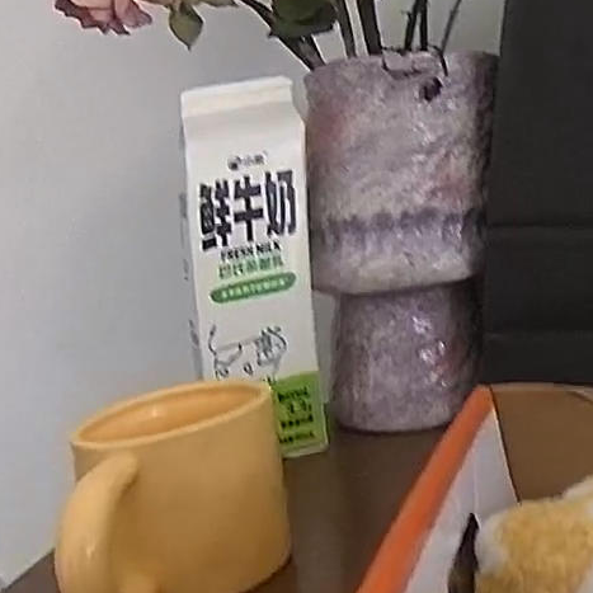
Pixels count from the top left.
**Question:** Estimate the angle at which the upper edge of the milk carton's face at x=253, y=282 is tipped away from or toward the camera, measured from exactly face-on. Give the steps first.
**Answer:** Normal (right, down, forward): x=0.20, y=0.07, z=-0.98
Result: toward by 3 deg

